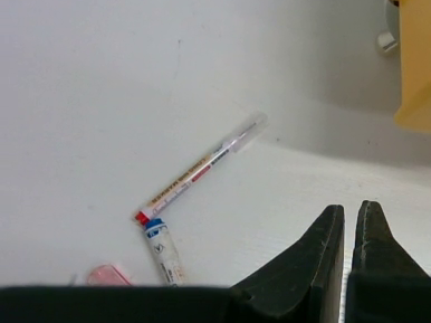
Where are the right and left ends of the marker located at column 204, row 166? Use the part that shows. column 265, row 116 and column 137, row 220
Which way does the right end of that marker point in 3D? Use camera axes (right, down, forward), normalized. [0.73, -0.62, 0.30]
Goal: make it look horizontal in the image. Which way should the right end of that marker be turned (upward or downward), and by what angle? turn it 39 degrees downward
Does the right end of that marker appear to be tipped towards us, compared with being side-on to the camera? no
